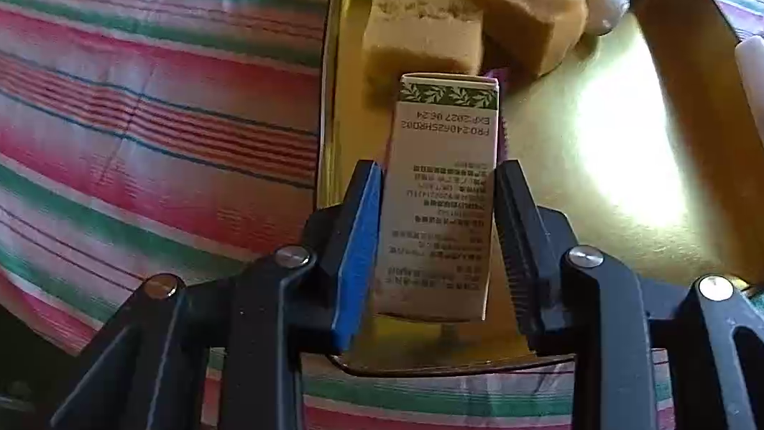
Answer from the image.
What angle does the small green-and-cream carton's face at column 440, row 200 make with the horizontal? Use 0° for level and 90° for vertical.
15°
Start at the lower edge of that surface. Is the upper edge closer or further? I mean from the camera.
further
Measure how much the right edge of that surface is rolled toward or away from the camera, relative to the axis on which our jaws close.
toward by 2°
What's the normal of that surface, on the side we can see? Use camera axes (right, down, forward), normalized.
x=-0.14, y=-0.17, z=-0.98
